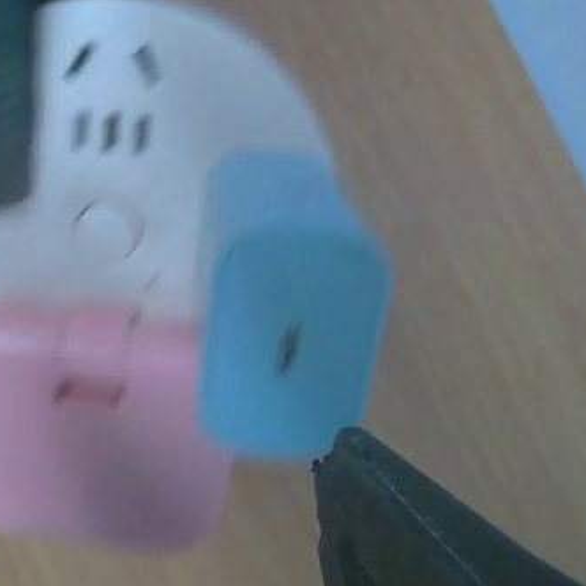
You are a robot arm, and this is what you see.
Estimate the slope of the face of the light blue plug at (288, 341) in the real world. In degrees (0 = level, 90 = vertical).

43°

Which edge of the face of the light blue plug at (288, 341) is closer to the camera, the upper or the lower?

The upper edge

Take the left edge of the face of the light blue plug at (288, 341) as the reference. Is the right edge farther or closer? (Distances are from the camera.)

Farther

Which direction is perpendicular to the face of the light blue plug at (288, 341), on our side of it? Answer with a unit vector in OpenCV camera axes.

x=0.16, y=0.46, z=-0.88

